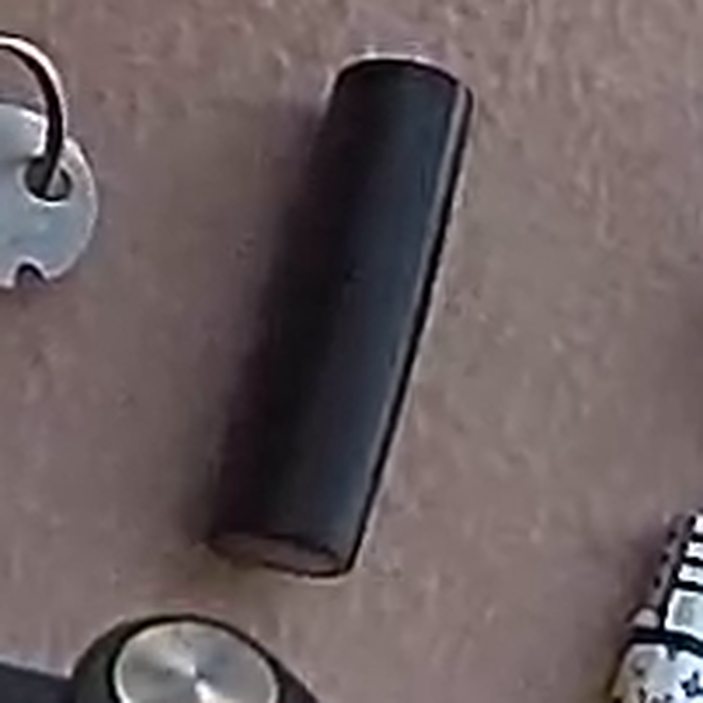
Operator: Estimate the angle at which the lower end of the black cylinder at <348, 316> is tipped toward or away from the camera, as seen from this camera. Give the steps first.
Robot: Ends: lower <275, 568>; upper <406, 60>
Axis, upper to lower (right, down, forward): (-0.22, 0.93, -0.28)
Result: Toward the camera by 17°.
